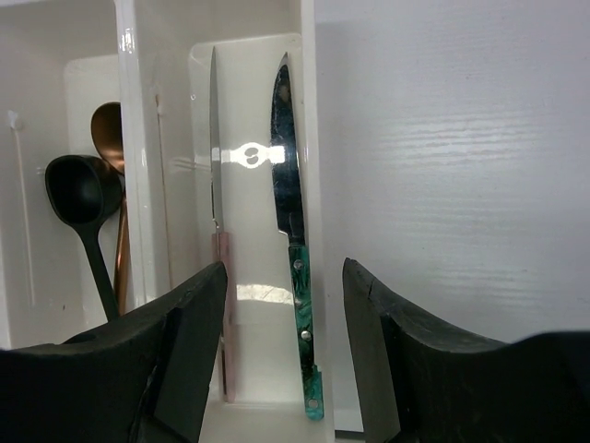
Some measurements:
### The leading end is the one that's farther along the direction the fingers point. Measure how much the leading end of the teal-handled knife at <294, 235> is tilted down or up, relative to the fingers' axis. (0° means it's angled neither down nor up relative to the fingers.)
up by 41 degrees

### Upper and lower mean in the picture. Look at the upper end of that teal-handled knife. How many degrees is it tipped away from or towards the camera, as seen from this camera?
towards by 3 degrees

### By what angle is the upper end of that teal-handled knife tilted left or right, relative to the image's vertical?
left by 6 degrees

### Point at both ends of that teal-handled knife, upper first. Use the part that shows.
<274, 55> and <314, 420>

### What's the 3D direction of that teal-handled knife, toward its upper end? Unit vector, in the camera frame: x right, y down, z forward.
(-0.11, -0.99, -0.01)

